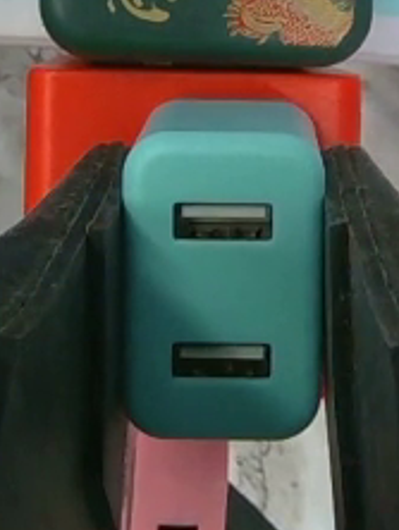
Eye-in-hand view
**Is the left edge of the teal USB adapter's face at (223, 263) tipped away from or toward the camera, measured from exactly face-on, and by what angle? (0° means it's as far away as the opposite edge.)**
3 degrees away

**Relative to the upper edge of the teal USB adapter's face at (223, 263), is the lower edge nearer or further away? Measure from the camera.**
Further away

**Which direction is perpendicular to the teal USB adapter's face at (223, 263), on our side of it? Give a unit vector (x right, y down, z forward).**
[-0.07, 0.27, -0.96]

